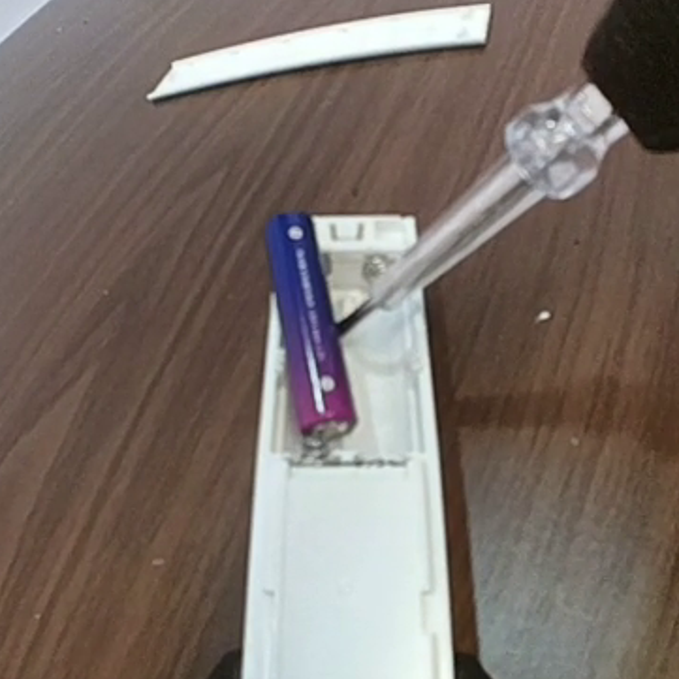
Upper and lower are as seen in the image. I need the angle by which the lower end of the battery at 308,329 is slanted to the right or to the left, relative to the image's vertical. right by 12°
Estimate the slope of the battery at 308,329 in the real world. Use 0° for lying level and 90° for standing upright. 8°
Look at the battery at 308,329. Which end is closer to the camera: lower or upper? lower
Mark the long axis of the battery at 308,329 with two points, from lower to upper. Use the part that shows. 332,444 and 285,214
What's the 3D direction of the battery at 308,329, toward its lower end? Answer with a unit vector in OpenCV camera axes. (0.19, 0.83, -0.53)
